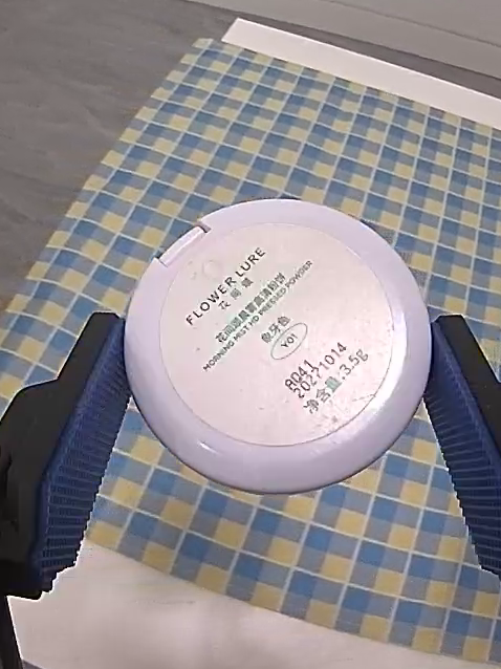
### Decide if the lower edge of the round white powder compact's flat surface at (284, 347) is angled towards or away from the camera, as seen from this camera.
towards the camera

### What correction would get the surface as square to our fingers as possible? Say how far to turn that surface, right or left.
turn it 2° right

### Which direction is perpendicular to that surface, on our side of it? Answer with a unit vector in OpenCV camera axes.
x=-0.04, y=-0.22, z=-0.97

